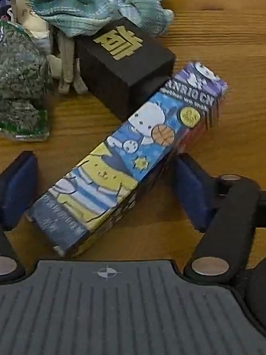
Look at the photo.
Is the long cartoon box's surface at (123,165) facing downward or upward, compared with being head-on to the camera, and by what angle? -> 26 degrees upward.
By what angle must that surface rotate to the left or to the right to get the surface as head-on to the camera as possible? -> Turn it 5 degrees to the left.
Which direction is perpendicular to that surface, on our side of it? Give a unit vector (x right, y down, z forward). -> (0.10, -0.41, -0.91)
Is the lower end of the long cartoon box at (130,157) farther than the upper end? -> No.
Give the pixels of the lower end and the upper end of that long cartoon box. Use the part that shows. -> (45,240) and (212,70)
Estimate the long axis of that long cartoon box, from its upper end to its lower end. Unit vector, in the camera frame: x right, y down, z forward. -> (-0.63, 0.68, -0.37)
